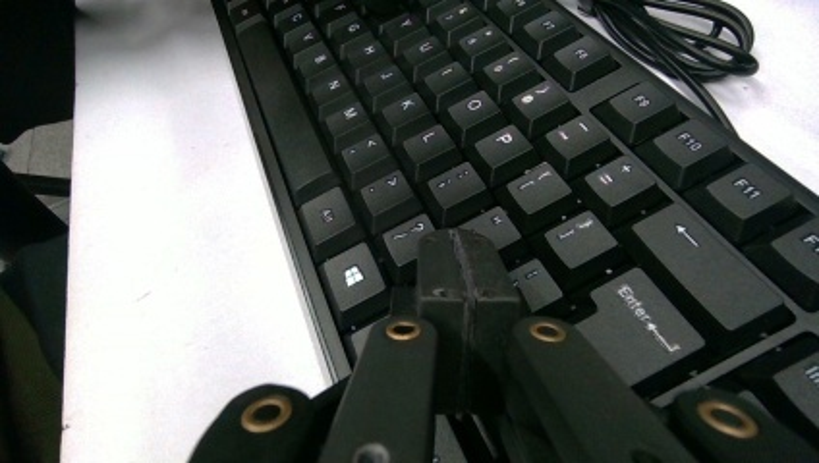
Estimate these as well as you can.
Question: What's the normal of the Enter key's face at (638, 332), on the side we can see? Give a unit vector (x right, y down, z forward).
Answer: x=-0.24, y=-0.48, z=-0.84

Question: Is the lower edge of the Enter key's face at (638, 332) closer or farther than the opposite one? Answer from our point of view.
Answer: Closer

